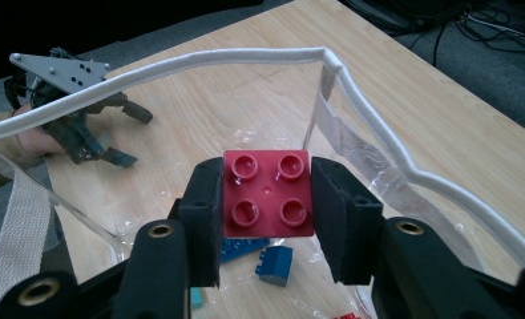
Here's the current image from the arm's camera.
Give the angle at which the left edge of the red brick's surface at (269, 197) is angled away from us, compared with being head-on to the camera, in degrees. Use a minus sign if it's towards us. -5
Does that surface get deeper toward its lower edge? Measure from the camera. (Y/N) N
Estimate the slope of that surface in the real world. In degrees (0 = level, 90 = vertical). 16 degrees
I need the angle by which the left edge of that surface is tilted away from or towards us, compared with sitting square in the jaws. 1 degree away
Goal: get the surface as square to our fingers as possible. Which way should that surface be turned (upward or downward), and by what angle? Turn it 34 degrees down
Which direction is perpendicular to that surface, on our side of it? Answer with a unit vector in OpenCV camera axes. (0.06, -0.27, -0.96)
